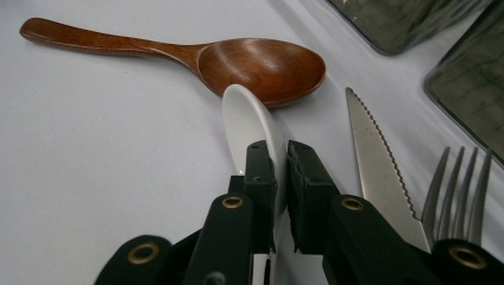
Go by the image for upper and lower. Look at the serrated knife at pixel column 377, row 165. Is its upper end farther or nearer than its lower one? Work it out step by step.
Ends: upper column 348, row 88; lower column 411, row 254
Axis, lower to upper (right, down, forward): [-0.14, -0.89, 0.44]
Result: farther
